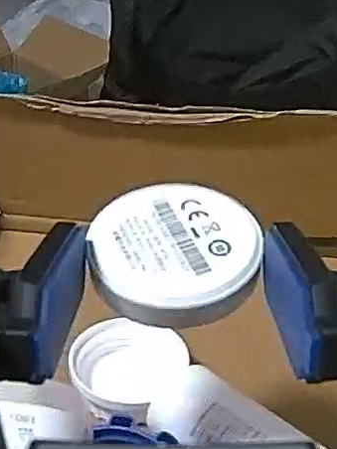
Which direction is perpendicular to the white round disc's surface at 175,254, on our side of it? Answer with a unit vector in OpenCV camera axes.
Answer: (-0.03, -0.72, -0.70)
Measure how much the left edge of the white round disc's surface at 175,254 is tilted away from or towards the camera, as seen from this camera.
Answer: Away by 2°
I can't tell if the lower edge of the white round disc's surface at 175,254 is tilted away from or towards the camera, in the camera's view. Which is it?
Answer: Towards
